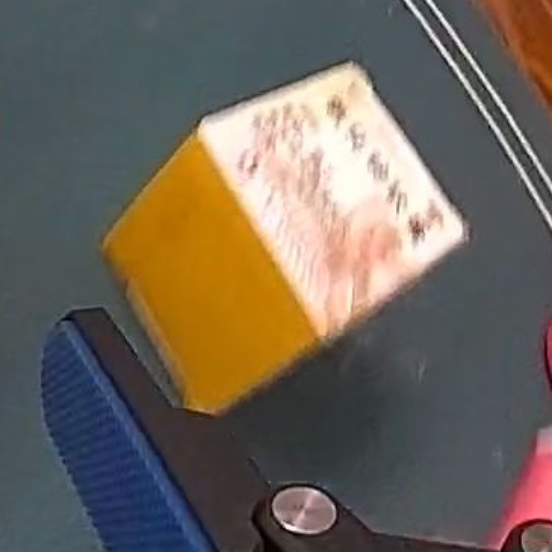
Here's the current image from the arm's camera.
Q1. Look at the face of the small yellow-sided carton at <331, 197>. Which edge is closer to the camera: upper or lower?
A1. Lower

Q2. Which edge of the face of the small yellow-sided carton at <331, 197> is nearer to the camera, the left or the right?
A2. Left

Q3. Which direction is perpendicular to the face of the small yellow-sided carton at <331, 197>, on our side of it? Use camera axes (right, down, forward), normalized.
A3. [0.54, -0.42, -0.73]

